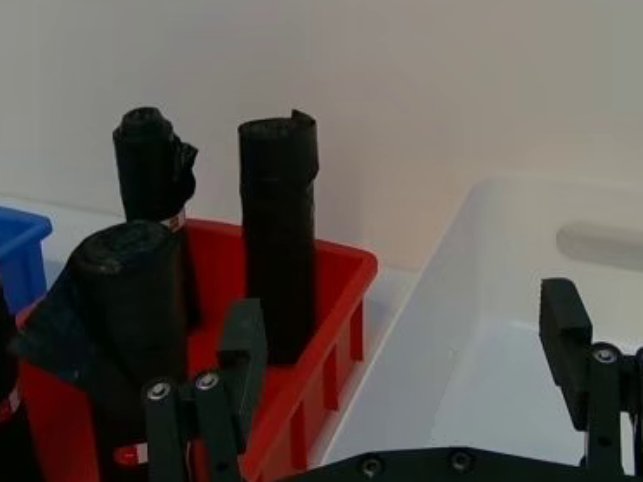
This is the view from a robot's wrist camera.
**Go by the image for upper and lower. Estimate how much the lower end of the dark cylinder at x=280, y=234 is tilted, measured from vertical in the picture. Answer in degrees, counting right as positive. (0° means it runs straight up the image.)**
4

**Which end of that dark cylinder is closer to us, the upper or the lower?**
Upper

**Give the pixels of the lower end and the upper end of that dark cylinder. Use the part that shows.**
x=289, y=363 and x=271, y=112

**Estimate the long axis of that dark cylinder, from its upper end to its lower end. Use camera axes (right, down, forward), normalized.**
(0.05, 0.87, 0.48)

